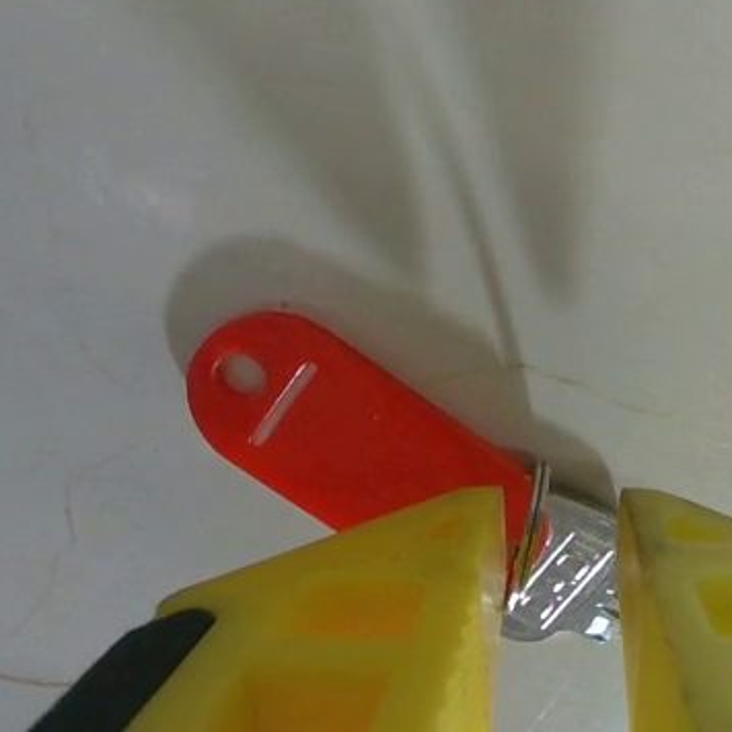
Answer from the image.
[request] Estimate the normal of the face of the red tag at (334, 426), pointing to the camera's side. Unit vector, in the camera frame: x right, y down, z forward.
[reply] [-0.22, 0.41, -0.88]
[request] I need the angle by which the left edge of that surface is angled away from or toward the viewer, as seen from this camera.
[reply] away by 17 degrees
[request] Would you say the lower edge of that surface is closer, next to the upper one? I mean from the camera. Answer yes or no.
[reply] no
